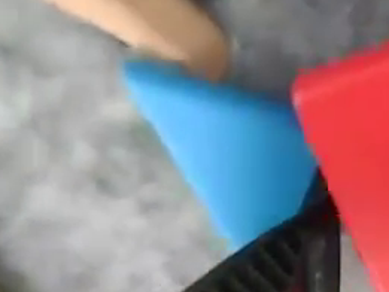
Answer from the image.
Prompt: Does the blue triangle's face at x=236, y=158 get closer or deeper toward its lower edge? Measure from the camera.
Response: deeper

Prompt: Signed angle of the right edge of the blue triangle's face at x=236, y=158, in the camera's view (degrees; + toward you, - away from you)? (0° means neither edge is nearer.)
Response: 12

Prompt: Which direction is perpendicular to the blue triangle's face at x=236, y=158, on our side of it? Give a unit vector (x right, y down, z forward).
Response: (-0.24, 0.42, -0.88)

